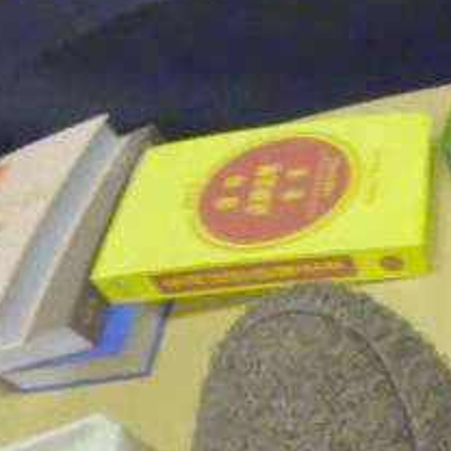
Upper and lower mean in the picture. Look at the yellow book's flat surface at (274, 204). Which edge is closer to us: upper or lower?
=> lower
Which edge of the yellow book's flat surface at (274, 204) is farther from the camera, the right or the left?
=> left
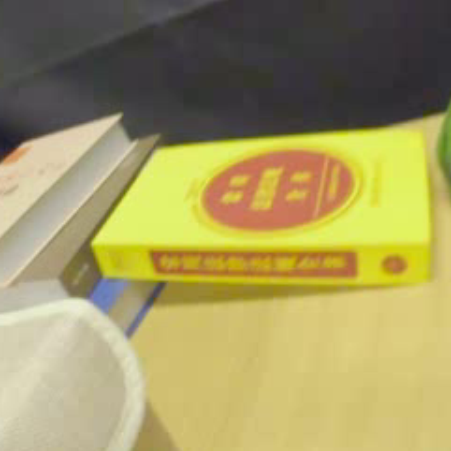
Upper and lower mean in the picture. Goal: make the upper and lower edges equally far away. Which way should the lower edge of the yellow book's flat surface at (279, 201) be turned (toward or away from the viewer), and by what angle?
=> turn it 55° away from the viewer
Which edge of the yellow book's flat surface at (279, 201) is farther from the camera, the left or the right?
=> left
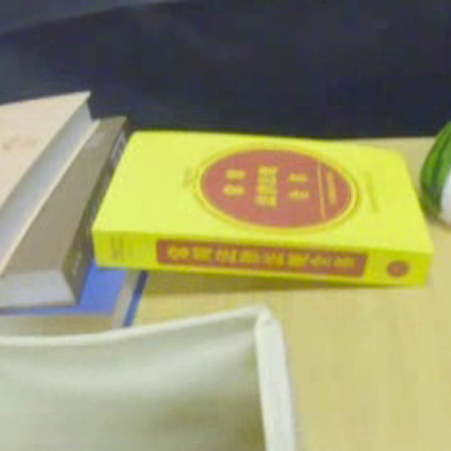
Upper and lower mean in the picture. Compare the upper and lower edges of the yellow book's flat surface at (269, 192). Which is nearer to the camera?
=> lower
